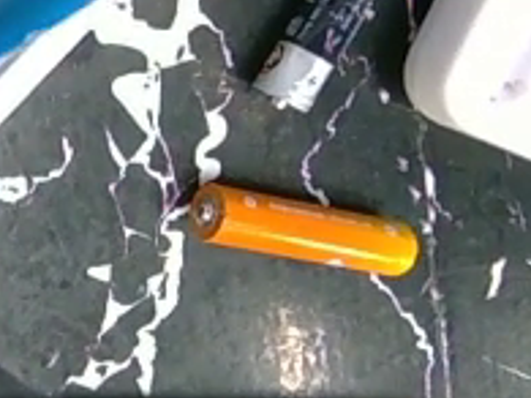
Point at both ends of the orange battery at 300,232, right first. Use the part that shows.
419,255 and 191,210

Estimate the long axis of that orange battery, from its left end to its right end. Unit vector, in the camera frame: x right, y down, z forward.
x=0.76, y=0.15, z=0.63

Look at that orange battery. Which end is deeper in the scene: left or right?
The right end

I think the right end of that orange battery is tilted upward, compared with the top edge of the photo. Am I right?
No

